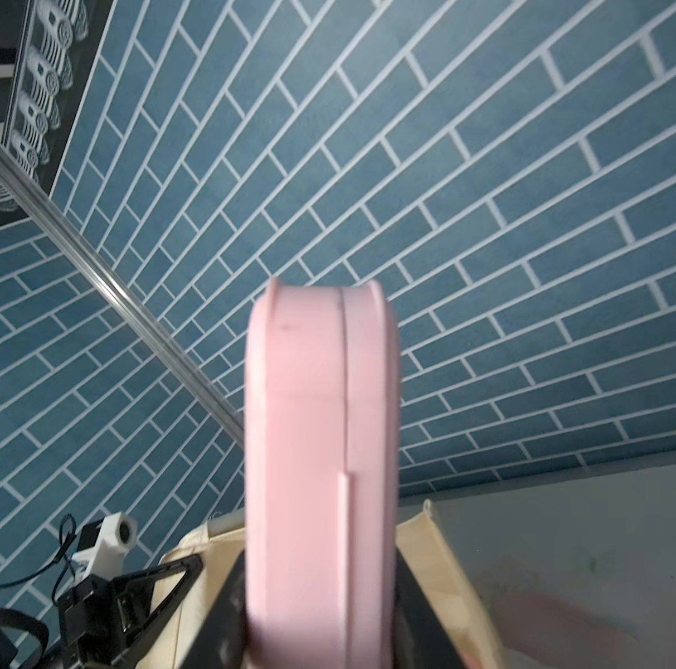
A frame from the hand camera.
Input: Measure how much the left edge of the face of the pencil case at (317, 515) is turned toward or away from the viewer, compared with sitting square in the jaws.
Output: 1° away
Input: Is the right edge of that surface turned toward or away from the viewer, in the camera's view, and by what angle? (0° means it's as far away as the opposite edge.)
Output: 0°
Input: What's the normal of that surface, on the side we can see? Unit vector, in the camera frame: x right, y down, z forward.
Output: (0.06, 0.06, -1.00)
